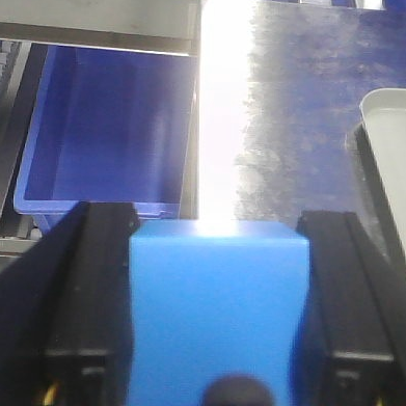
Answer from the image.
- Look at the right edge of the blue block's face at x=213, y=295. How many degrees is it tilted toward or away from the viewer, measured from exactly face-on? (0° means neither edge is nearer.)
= away by 6°
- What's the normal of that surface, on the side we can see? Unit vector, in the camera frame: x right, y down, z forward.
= [0.09, -0.05, -1.00]
